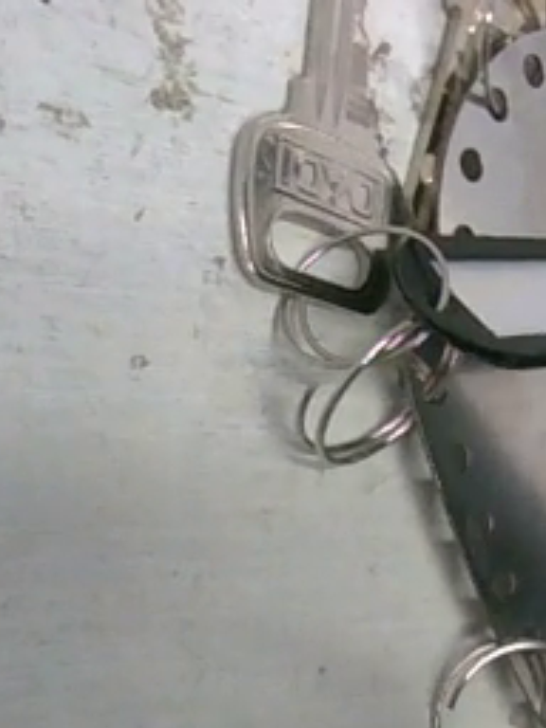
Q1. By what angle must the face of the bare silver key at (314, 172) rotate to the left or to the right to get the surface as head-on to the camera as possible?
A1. turn it 39° to the left

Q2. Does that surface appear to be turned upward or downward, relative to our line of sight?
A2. upward

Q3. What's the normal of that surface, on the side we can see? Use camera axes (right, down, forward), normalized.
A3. (0.60, -0.07, -0.80)

